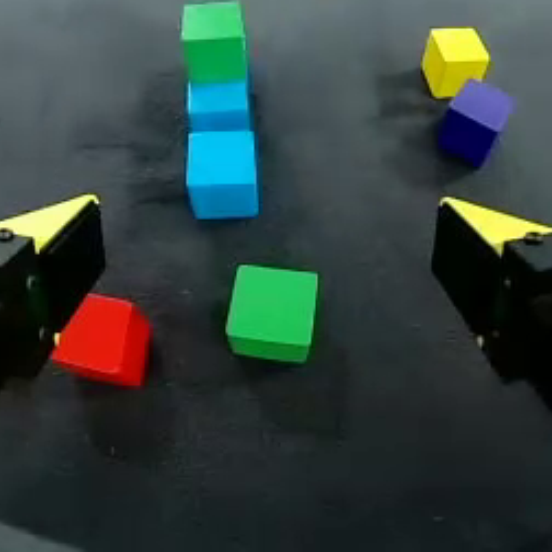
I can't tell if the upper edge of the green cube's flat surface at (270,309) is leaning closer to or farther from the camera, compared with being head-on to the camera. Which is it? Farther from the camera
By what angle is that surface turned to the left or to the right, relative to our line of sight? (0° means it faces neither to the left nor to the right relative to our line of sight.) 0 degrees
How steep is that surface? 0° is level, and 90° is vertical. 2 degrees
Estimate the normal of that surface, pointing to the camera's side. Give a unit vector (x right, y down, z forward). (0.01, -0.41, -0.91)
